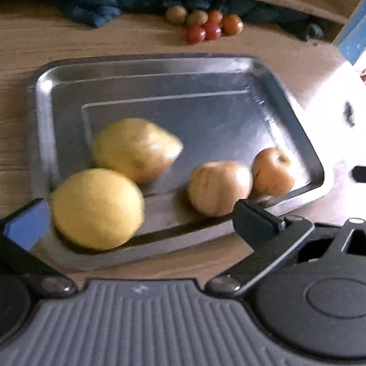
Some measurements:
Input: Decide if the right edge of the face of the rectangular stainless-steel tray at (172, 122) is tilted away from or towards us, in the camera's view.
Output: Away.
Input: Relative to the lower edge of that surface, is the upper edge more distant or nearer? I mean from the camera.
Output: More distant.
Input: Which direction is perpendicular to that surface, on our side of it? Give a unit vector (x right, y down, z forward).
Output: [0.31, -0.38, -0.87]
